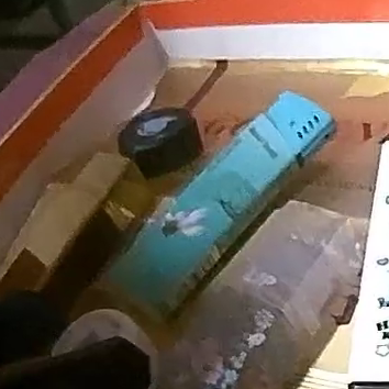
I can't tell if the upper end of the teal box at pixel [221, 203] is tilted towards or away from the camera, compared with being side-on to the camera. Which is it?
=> away
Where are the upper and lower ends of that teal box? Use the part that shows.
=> [316, 101] and [130, 309]
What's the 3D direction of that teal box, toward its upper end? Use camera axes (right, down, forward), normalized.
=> [0.66, -0.70, 0.29]
